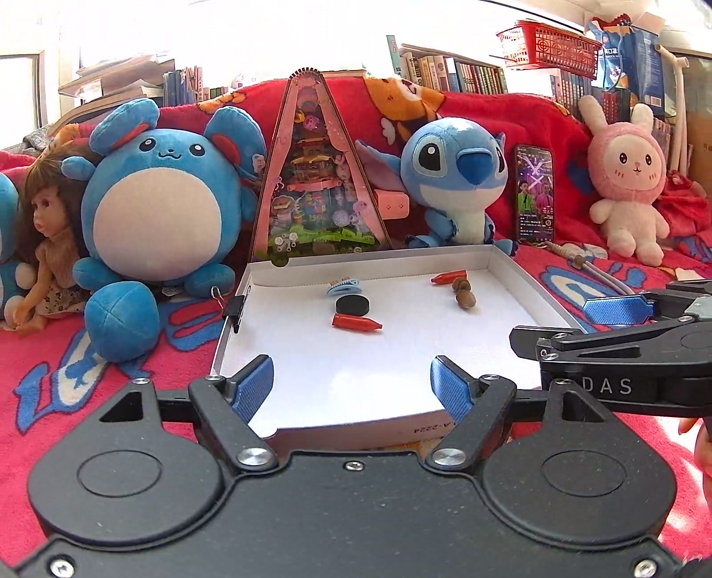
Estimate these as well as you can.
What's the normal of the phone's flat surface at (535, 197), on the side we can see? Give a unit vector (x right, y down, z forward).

[0.00, 0.18, -0.98]

